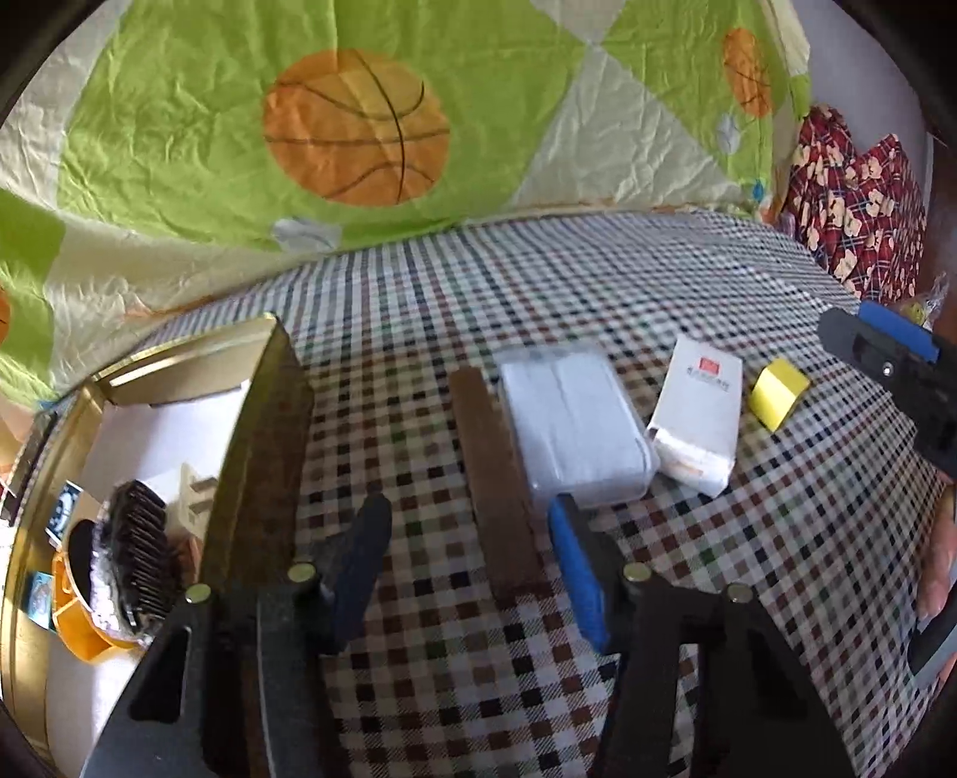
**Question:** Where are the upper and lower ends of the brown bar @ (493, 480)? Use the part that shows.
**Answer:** (463, 367) and (523, 593)

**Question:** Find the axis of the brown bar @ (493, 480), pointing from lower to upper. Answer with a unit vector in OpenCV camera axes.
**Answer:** x=-0.20, y=-0.68, z=0.71

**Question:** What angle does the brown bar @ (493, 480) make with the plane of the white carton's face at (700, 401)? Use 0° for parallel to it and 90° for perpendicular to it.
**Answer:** 0 deg

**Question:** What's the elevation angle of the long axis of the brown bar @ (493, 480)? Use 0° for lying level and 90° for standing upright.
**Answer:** 0 deg

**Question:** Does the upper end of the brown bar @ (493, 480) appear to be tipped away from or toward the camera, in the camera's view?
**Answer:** away from the camera

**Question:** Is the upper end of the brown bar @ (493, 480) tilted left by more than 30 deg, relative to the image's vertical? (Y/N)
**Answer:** N

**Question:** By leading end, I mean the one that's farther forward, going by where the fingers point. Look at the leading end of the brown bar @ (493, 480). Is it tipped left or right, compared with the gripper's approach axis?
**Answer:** left

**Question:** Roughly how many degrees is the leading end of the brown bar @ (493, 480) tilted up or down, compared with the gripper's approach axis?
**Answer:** 31 deg up

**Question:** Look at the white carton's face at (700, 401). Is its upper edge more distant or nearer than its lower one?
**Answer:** more distant

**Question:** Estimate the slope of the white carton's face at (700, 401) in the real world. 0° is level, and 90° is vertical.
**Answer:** 1 deg

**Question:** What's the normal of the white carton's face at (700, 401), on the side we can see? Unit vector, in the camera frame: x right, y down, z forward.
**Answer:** x=-0.04, y=-0.71, z=-0.70

